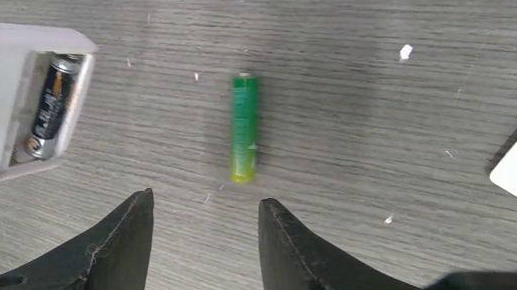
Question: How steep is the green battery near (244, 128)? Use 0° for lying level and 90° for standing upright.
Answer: 0 deg

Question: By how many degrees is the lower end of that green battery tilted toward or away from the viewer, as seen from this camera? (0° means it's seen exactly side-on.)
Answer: 17 deg away from the viewer

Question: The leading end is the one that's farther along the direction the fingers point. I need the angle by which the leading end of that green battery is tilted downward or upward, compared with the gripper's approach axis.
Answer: 60 deg upward

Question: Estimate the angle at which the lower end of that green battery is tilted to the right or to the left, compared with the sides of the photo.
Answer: 1 deg to the left

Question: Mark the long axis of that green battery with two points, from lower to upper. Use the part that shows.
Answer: (243, 182) and (244, 73)

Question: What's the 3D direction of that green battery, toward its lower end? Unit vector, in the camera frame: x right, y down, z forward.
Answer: x=-0.02, y=0.95, z=0.32

